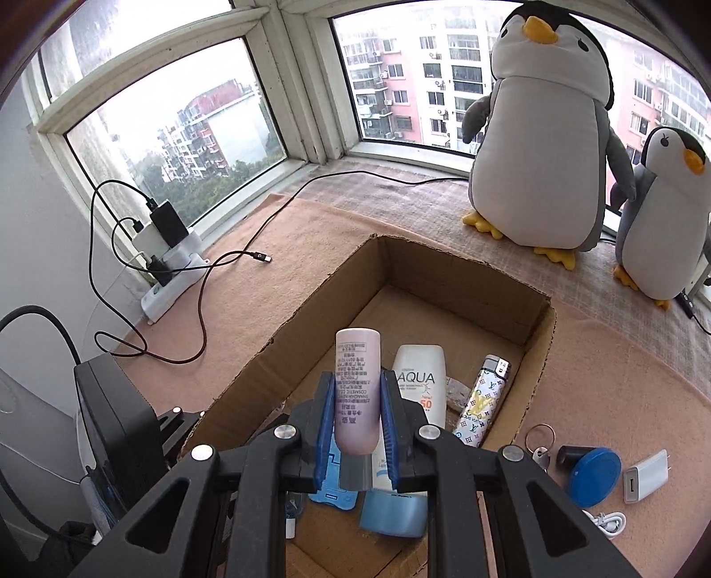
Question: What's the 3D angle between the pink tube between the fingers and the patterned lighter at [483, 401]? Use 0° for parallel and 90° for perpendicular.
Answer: 31 degrees.

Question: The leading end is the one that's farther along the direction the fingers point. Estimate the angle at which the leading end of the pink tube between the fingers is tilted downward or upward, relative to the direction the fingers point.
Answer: 58 degrees upward.

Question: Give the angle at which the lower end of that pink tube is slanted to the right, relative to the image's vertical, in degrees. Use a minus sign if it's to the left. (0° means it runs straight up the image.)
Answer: -3

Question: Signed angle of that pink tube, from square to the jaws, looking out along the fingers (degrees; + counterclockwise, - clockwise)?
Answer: -3

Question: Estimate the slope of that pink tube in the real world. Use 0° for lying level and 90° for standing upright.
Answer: 18 degrees.

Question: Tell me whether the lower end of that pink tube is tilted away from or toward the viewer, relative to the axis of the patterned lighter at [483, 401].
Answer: Away from the viewer.

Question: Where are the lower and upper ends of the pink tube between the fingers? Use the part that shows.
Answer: [354, 456] and [360, 328]

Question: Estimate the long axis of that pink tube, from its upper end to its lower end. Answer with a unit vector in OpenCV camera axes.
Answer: x=-0.05, y=0.93, z=-0.37

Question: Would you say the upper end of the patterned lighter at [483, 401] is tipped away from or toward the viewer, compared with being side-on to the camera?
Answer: Away from the viewer.

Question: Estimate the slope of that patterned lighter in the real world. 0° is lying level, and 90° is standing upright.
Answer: 1 degree.

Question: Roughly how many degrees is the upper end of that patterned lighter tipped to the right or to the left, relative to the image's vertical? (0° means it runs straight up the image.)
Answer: 22 degrees to the right.

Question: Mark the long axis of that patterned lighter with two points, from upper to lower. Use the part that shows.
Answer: [500, 357] and [464, 444]

